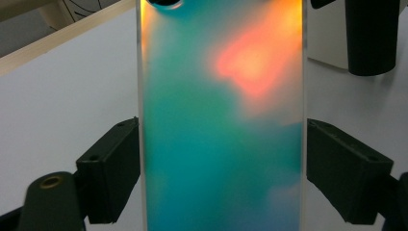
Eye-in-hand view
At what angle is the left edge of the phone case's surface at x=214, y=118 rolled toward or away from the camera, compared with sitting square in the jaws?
Toward the camera by 1 degree.
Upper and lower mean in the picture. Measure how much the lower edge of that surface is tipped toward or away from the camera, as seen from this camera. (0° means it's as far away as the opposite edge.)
0 degrees.
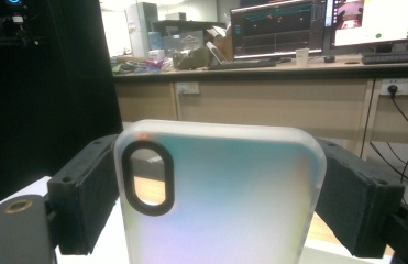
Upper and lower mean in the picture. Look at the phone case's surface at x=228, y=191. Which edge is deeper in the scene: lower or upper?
The lower edge.
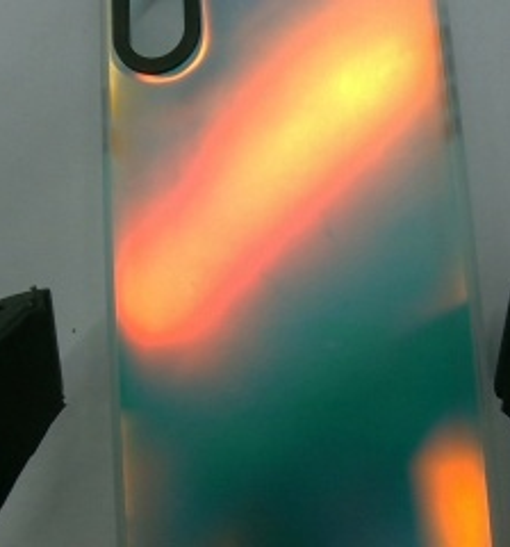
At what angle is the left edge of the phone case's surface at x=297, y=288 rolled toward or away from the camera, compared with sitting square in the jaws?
Away from the camera by 6 degrees.
